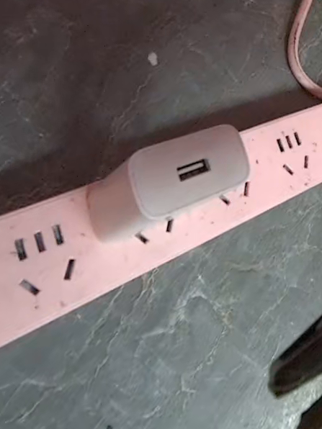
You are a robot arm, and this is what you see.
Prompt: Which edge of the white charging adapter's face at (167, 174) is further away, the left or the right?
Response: the right edge

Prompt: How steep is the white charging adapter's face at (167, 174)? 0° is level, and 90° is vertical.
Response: 1 deg

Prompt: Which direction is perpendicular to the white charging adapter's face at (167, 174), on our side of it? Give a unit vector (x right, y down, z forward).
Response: x=0.31, y=-0.14, z=-0.94

